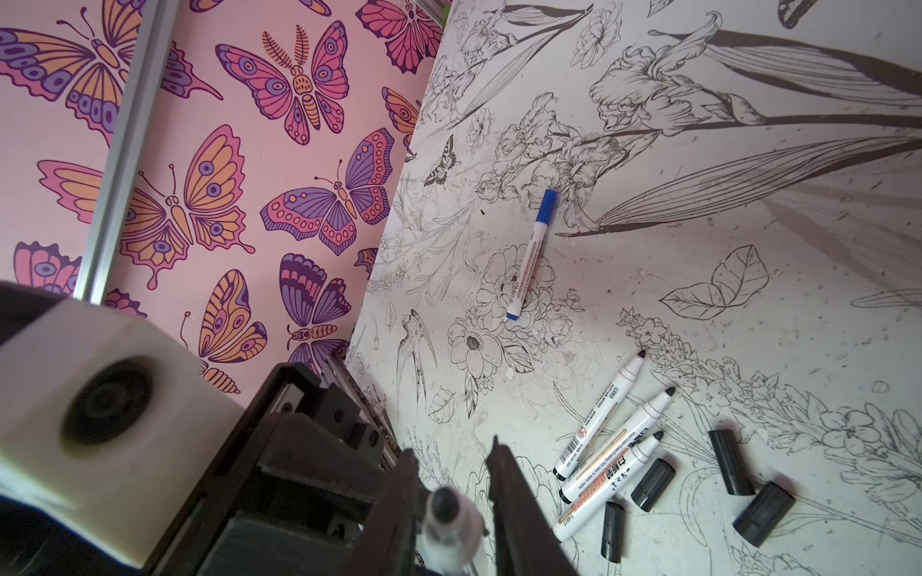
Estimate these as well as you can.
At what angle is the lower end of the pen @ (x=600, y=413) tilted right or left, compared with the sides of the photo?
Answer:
Left by 35 degrees
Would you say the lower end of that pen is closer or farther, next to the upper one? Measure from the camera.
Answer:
Farther
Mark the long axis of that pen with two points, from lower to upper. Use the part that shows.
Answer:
(x=556, y=476) and (x=645, y=351)
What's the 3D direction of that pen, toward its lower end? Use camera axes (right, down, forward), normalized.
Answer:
x=-0.48, y=0.85, z=0.24
